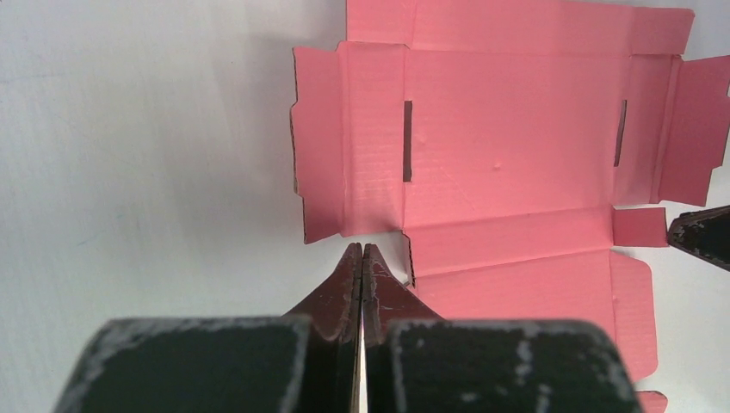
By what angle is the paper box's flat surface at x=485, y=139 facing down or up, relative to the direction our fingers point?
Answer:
41° up.
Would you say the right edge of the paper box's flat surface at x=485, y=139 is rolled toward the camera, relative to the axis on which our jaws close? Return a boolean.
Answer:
False
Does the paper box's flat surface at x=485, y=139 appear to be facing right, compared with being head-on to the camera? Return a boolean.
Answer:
True
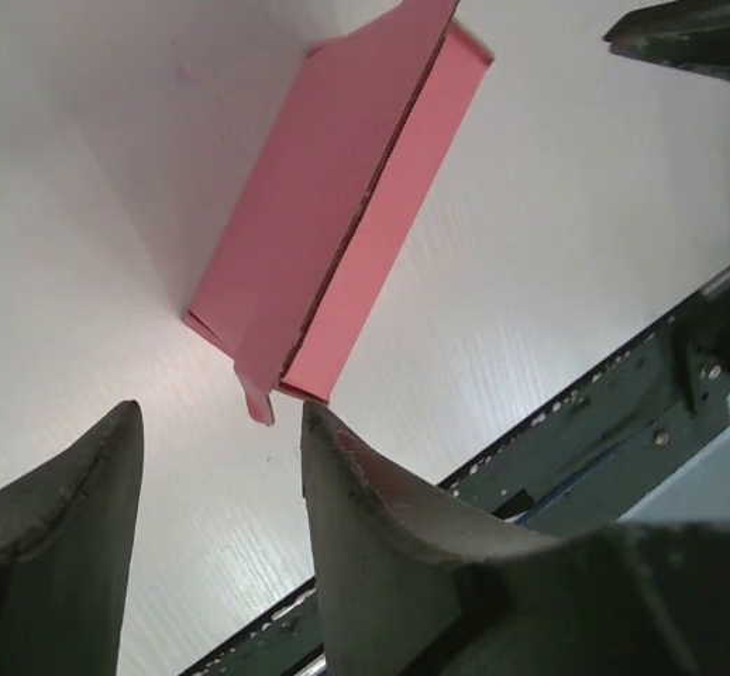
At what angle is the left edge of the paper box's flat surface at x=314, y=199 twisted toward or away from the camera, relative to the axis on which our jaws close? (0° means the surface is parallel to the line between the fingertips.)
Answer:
58° away from the camera.
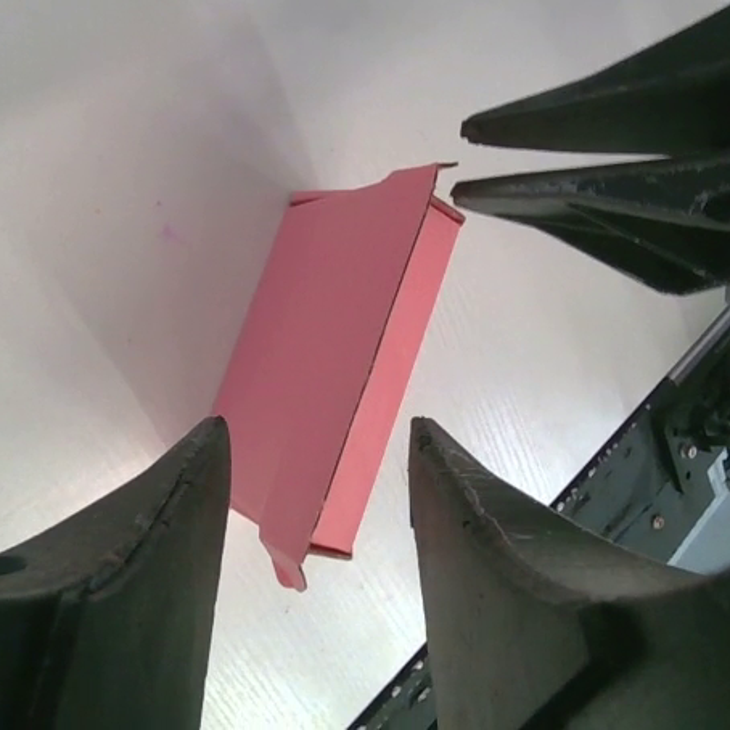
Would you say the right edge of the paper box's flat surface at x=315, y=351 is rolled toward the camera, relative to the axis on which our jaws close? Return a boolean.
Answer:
True
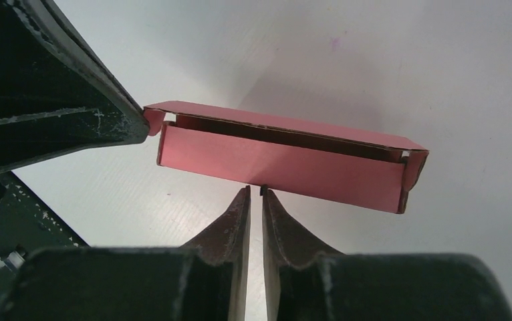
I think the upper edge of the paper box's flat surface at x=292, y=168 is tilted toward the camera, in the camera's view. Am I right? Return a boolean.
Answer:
True
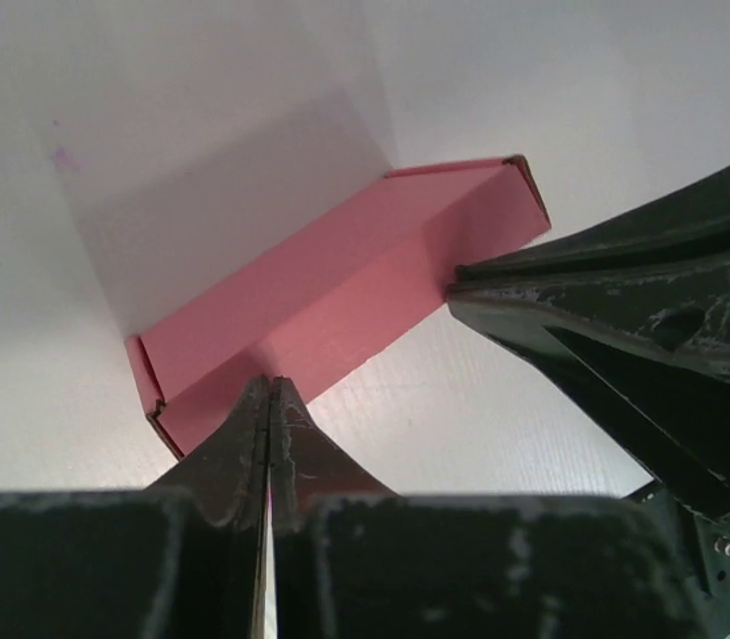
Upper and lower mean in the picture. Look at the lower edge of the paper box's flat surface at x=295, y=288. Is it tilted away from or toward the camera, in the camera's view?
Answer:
Toward the camera.
